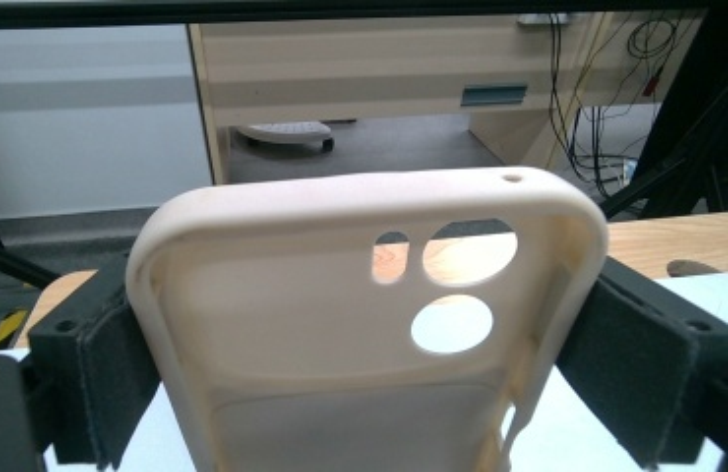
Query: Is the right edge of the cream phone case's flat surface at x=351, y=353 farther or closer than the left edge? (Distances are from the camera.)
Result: Farther
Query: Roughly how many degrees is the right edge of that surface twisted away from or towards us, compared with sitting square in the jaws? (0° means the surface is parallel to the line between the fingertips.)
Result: Away from us by 5°
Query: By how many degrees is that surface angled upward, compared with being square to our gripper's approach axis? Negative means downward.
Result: -11
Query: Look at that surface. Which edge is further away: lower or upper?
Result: The lower edge
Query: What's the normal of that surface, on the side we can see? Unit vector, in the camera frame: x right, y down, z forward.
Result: [0.19, 0.48, -0.86]
